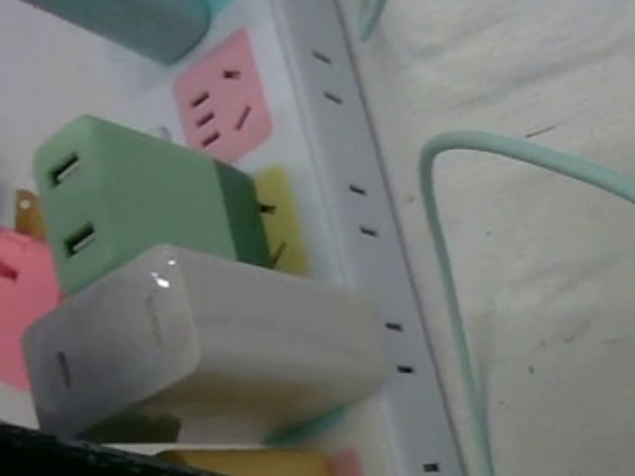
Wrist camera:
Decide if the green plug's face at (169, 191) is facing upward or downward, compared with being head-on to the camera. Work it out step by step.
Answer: Normal (right, down, forward): [0.65, -0.45, -0.61]
Result: upward
